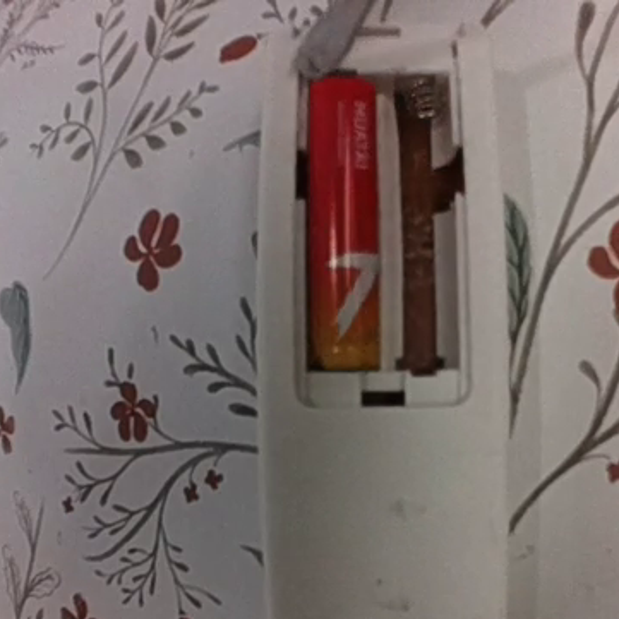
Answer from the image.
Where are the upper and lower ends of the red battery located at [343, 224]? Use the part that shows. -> [344, 77] and [344, 369]
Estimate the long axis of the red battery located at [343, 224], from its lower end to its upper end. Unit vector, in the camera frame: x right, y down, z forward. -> x=-0.01, y=-0.99, z=0.12
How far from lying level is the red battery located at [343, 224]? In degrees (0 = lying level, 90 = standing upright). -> 1 degree
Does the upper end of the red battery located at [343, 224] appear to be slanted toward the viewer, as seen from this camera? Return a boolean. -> False
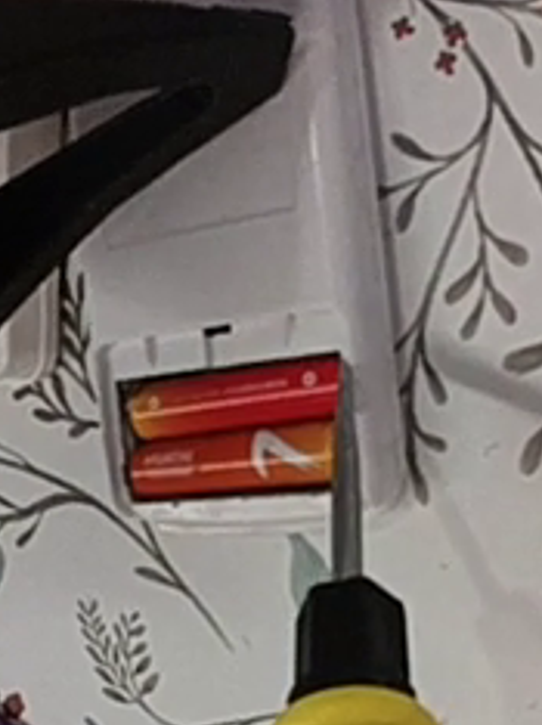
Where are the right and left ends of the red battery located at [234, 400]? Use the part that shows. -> [342, 385] and [127, 416]
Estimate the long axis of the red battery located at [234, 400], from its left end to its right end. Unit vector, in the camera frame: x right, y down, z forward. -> x=0.85, y=-0.13, z=-0.51
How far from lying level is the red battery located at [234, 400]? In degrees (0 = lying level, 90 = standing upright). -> 5 degrees
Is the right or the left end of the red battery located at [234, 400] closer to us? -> Right
